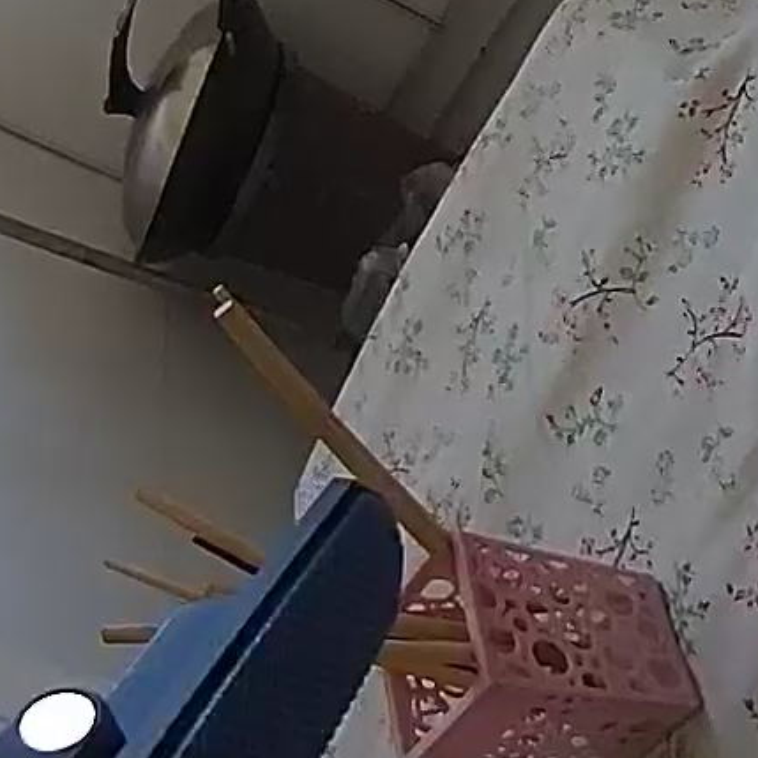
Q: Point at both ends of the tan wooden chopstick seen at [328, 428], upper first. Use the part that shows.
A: [209, 295] and [454, 554]
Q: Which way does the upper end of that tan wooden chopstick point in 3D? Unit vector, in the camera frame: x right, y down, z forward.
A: [-0.64, -0.69, -0.33]
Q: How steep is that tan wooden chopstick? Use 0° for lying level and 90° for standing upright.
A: 61°
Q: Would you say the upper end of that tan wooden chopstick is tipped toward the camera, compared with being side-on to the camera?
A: yep
